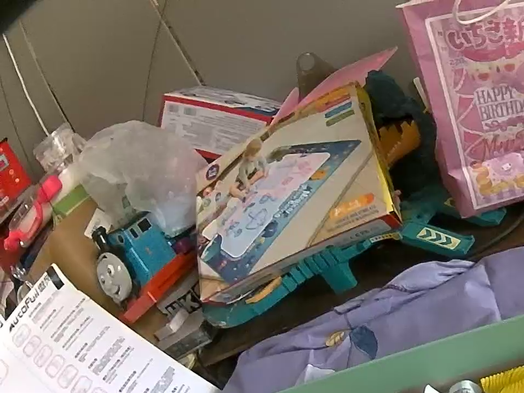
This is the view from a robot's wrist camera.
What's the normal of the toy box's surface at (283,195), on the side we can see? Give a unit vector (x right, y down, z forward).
[-0.62, -0.36, -0.70]
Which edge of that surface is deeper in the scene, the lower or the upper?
Upper
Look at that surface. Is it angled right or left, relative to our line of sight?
Left
